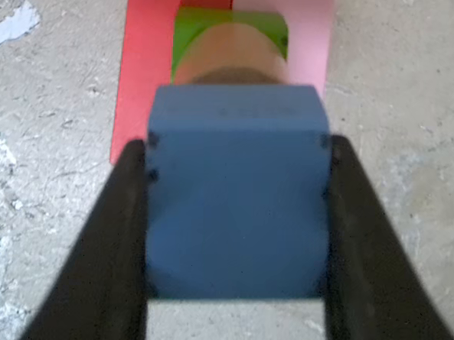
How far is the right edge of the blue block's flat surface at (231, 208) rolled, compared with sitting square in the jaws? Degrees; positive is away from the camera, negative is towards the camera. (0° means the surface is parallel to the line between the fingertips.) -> 0
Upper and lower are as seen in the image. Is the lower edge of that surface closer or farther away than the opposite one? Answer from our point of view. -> Farther away.
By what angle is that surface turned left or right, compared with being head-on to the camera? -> 1° right.
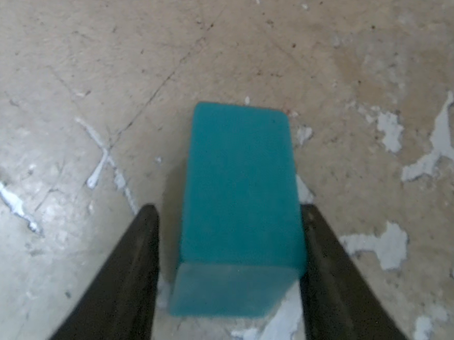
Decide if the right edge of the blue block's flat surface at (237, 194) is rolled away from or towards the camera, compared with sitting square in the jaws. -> Away.
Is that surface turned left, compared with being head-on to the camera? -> No.
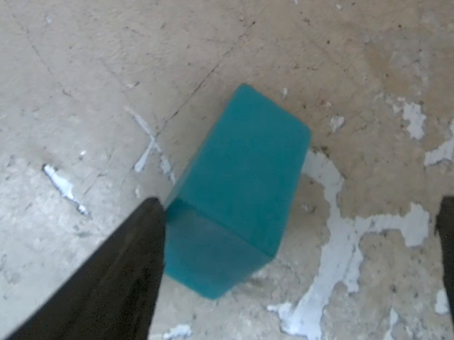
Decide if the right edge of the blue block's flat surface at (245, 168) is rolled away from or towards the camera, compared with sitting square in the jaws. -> Away.
